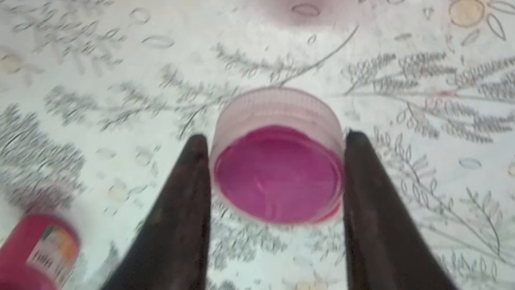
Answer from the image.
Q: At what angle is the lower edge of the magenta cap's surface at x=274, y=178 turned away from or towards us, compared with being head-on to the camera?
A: 47 deg away
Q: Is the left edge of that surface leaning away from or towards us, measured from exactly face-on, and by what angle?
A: 7 deg away
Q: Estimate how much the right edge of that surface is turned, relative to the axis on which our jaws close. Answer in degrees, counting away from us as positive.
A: -4
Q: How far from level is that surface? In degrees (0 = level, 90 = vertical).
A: 11 deg
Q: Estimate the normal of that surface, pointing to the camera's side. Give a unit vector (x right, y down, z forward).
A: [-0.11, 0.68, -0.72]
